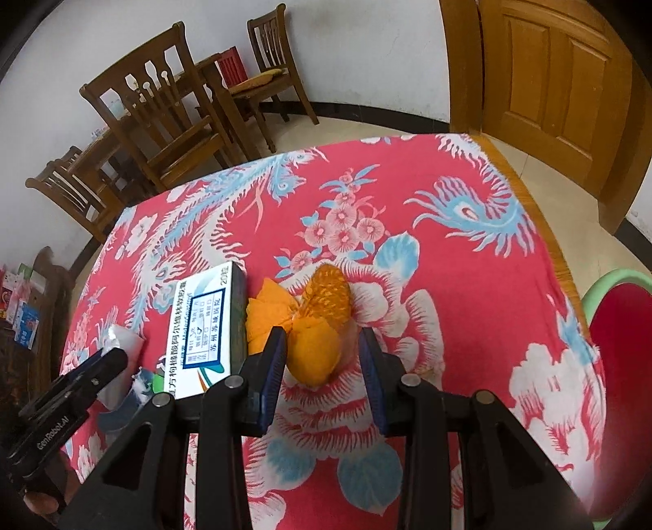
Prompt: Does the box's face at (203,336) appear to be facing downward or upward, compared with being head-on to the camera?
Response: Up

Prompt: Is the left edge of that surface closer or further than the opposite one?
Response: Further

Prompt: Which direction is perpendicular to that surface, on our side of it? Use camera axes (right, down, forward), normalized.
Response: x=-0.25, y=-0.59, z=-0.77

